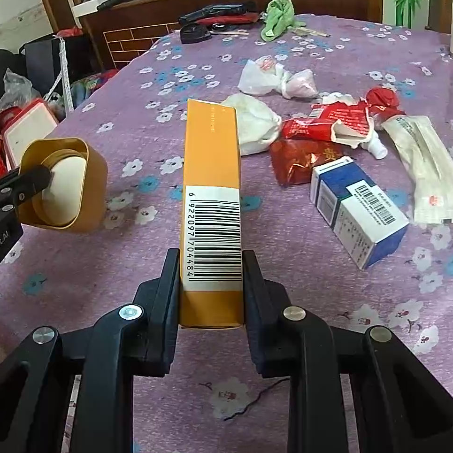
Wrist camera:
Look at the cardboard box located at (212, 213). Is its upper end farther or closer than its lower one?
farther
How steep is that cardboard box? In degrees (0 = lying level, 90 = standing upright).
19°
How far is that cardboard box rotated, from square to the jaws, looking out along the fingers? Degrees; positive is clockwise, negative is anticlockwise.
-1
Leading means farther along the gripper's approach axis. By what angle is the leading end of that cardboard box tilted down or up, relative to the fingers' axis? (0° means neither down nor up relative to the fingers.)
49° up
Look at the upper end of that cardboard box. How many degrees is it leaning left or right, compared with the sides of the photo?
1° left
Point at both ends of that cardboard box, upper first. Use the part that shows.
(209, 99) and (214, 328)
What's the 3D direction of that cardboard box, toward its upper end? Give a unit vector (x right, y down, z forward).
[-0.04, -0.95, 0.29]
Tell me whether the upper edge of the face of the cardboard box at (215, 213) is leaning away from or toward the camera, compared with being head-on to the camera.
away
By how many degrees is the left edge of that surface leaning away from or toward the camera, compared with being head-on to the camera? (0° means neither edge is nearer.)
8° toward
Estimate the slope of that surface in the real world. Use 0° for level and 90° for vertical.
25°
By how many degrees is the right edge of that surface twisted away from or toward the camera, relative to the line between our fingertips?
6° away
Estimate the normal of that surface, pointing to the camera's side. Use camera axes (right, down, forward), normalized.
[0.16, -0.29, -0.94]
